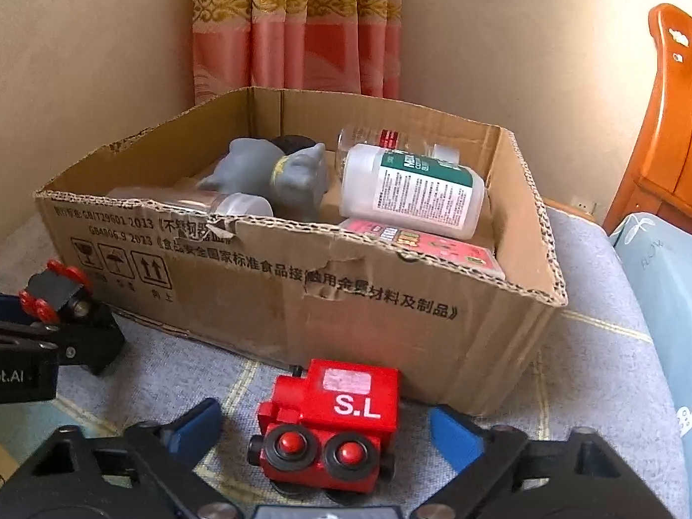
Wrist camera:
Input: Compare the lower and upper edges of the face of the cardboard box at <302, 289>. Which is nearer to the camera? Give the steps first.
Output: Normal (right, down, forward): [-0.27, 0.56, -0.79]
Result: The upper edge.
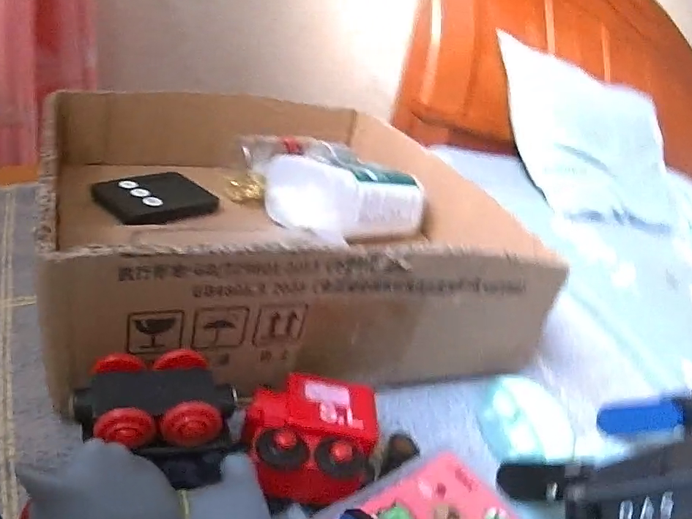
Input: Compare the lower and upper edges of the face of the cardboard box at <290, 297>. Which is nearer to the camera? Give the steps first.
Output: Normal (right, down, forward): [0.43, 0.52, -0.73]
Result: The upper edge.
